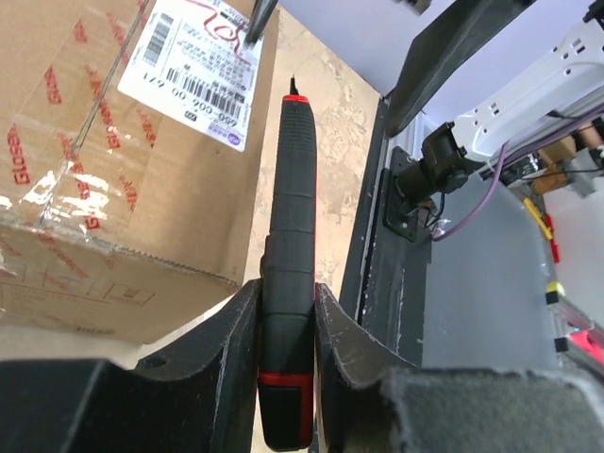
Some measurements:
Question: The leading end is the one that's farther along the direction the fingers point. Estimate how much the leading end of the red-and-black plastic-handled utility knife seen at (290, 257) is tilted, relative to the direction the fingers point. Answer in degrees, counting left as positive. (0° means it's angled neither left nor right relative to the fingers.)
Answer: -1

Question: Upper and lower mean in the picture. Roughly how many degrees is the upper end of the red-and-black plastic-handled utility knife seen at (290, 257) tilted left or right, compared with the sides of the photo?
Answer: 2° right.

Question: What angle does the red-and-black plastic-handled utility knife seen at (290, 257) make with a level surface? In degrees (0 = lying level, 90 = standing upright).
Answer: 3°.

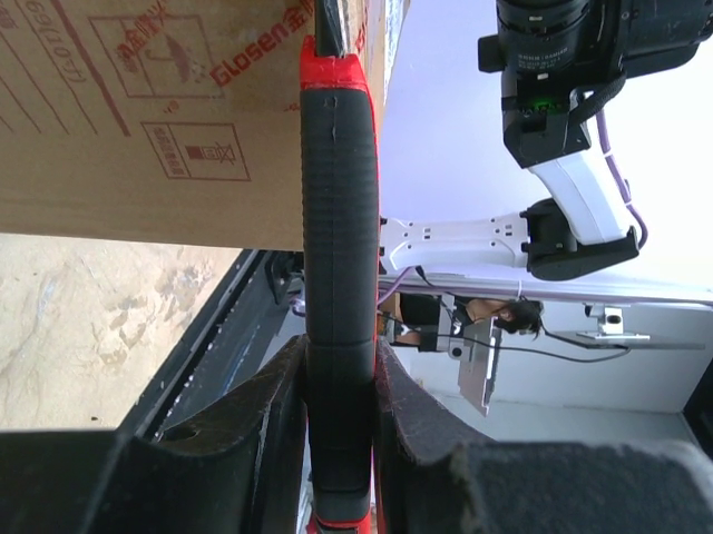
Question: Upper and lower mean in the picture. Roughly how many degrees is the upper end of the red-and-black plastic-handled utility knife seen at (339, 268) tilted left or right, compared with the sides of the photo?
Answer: 2° left.

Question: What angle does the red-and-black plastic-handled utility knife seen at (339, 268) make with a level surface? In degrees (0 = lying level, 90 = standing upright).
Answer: 2°.

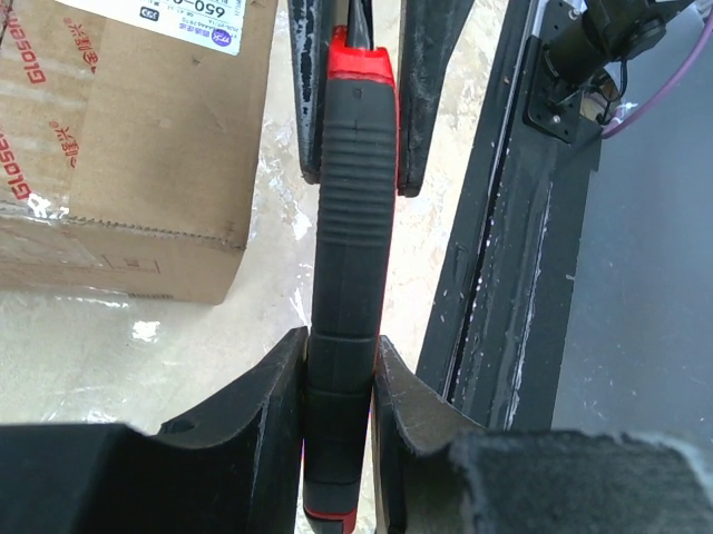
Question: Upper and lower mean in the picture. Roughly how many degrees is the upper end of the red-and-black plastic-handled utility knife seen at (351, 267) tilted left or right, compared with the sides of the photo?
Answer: 5° right.

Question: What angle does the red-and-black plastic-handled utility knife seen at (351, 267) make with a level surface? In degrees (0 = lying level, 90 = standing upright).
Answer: 29°.

